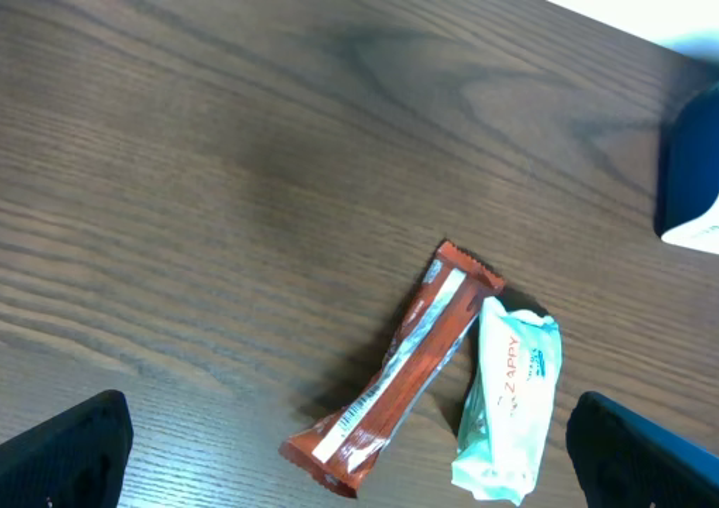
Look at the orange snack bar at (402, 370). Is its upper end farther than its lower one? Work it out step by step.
Ends: upper (478, 260); lower (321, 489)
Axis, lower to upper (right, down, forward): (0.59, -0.70, 0.40)
Result: yes

